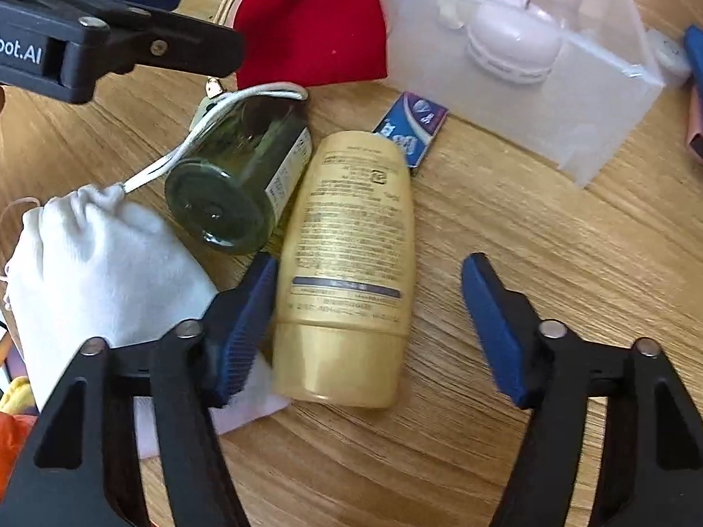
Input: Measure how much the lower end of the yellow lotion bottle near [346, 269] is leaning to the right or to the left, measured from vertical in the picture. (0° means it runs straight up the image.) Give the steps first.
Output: Ends: lower [333, 406]; upper [360, 131]
Result: to the left by 6 degrees
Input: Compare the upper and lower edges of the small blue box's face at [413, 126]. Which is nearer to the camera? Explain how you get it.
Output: Normal (right, down, forward): [0.04, -0.36, -0.93]
Result: the lower edge
